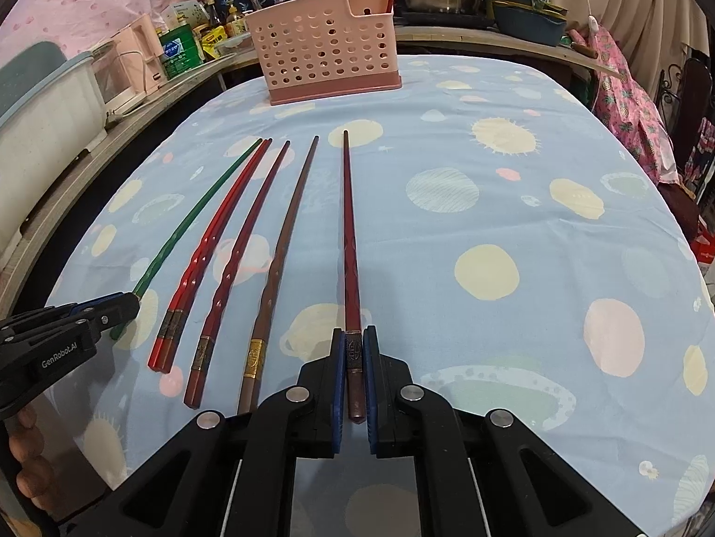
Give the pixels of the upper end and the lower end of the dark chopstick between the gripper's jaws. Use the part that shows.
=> column 345, row 130 and column 357, row 423
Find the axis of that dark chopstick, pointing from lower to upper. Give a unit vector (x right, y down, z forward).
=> [-0.05, -0.77, 0.64]
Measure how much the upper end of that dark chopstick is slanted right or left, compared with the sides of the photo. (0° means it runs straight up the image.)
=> 2° left.
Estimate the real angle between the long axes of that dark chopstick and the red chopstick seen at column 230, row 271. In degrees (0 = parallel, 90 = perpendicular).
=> 7°.
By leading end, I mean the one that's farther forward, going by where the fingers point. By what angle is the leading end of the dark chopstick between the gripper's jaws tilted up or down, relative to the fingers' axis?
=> 35° up.
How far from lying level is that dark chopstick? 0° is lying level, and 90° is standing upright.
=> 3°.
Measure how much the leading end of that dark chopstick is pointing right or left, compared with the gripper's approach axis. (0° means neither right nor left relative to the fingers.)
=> 3° left.
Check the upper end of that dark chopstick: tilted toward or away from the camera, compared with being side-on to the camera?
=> Away.
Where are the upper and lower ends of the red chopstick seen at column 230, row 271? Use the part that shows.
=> column 289, row 141 and column 190, row 407
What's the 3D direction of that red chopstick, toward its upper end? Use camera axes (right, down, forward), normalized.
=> [0.07, -0.80, 0.60]
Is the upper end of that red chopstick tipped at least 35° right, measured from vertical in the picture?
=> No.
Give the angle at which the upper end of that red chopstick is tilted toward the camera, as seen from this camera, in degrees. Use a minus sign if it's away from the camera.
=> -39
